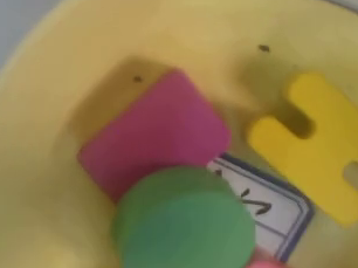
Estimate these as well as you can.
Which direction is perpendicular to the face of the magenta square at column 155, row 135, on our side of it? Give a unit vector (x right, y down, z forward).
(0.04, 0.09, -0.99)
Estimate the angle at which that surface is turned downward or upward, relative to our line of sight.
6 deg downward.
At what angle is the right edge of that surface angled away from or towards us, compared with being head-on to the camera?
1 deg away from us.
